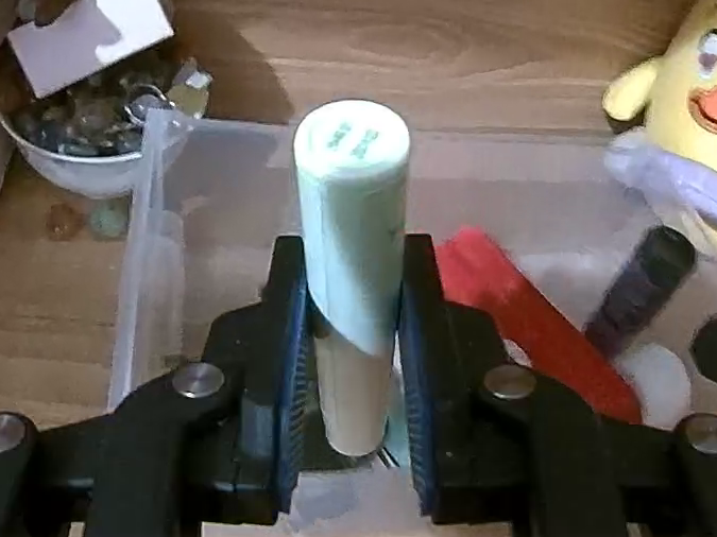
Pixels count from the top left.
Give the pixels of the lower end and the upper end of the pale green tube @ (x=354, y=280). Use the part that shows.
(x=359, y=459) and (x=350, y=100)
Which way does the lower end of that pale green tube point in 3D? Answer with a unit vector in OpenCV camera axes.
x=0.01, y=0.67, z=0.74
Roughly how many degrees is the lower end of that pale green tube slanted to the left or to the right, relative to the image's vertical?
to the right by 2°
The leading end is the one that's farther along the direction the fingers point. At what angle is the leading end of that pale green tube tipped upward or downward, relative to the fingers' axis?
downward by 73°
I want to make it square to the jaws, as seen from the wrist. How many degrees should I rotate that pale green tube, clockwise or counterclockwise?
turn it clockwise by 2°
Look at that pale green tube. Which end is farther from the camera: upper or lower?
the lower end
